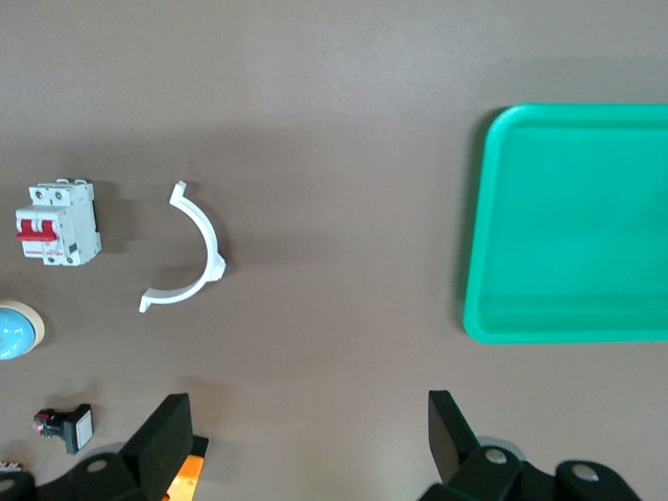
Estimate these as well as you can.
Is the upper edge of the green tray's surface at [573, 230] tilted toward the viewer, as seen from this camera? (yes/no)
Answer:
yes
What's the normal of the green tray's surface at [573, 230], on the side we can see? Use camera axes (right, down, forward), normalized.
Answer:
(0.04, 0.34, -0.94)
